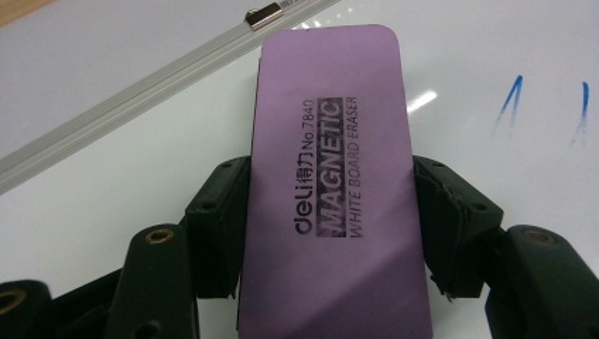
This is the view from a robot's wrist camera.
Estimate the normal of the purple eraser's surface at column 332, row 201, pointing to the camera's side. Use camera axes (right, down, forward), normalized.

[-0.06, -0.29, -0.96]

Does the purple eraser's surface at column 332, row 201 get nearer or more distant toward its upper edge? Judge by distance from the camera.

more distant

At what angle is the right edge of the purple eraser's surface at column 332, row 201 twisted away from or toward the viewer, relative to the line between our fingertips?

toward by 4 degrees

